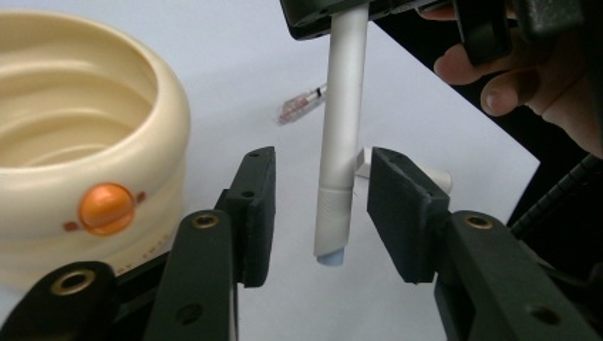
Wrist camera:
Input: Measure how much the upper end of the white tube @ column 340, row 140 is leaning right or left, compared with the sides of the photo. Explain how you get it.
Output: Ends: upper column 352, row 4; lower column 329, row 264
Result: 5° right
